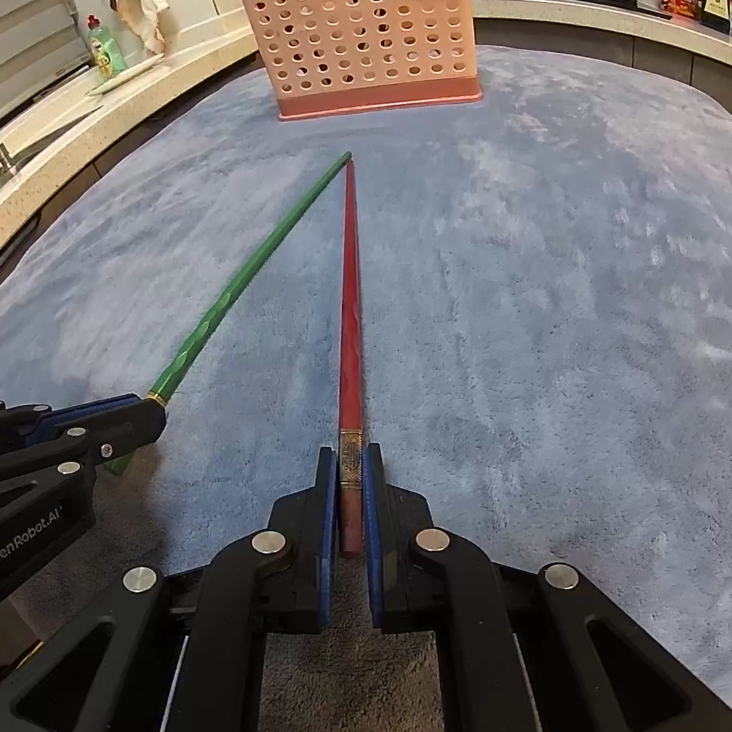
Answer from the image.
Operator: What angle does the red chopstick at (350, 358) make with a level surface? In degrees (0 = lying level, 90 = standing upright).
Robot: 5 degrees
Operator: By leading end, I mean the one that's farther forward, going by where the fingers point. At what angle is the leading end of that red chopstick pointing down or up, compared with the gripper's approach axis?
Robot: Up by 34 degrees
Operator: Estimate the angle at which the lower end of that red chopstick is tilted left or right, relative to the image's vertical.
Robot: 0 degrees
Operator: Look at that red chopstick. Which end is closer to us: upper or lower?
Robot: Lower
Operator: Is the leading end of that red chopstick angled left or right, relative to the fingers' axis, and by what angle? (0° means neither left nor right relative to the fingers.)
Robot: 0 degrees
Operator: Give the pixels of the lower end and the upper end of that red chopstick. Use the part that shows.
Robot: (351, 557) and (350, 159)
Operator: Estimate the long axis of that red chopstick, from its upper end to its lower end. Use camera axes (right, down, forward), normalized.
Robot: x=0.02, y=0.77, z=-0.64
